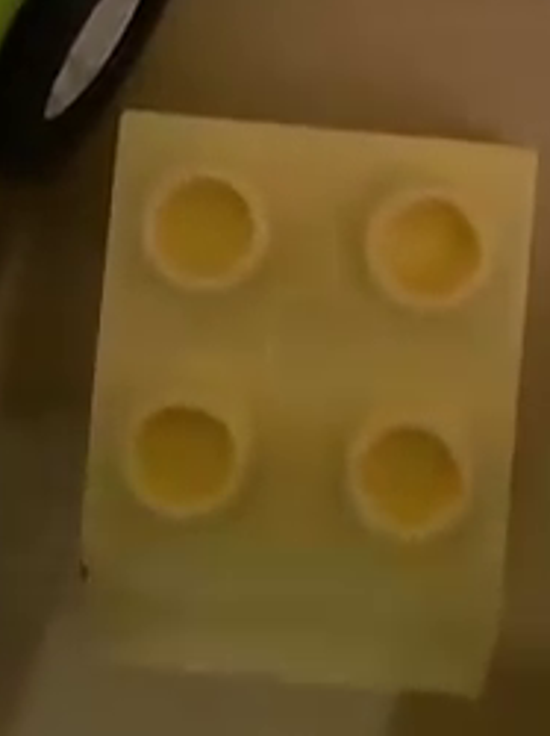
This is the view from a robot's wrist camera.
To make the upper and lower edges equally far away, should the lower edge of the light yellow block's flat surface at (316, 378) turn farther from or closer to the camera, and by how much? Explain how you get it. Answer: Normal (right, down, forward): x=-0.10, y=0.19, z=-0.98
Result: Turn it 12 deg closer to the camera.
